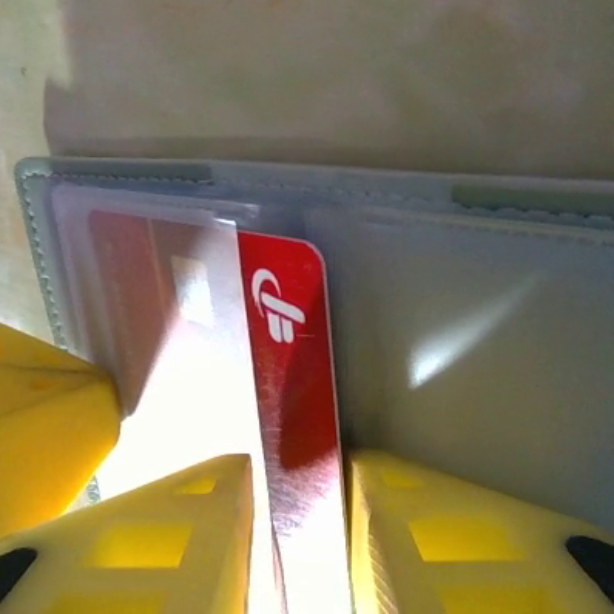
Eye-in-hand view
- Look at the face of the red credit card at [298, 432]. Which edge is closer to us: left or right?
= Right
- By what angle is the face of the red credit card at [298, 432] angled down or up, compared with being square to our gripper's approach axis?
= Up by 5°
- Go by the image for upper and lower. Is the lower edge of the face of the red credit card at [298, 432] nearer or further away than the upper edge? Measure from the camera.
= Further away
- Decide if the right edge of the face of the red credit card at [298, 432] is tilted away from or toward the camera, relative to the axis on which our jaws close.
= Toward
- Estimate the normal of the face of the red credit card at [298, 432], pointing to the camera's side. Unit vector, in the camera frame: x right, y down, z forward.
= (-0.58, 0.37, -0.73)
